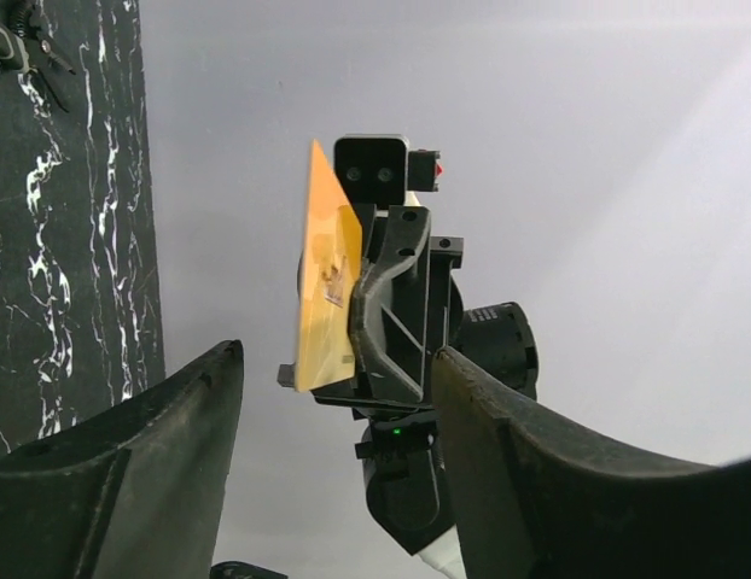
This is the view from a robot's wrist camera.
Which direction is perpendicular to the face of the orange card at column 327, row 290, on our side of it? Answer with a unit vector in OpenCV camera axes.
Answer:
(0.99, 0.06, -0.13)
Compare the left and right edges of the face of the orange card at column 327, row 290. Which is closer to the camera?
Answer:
the left edge
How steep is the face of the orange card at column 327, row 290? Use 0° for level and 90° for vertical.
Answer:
14 degrees
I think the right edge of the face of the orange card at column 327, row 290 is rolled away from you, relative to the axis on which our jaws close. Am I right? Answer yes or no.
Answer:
yes
